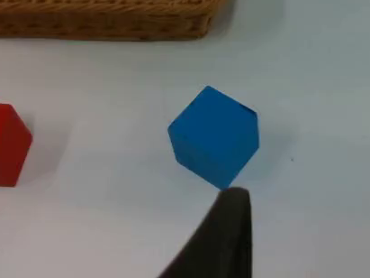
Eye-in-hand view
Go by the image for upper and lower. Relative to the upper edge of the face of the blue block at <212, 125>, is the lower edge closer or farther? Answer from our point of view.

Closer

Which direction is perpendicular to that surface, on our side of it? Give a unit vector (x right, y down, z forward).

x=-0.10, y=-0.45, z=-0.89

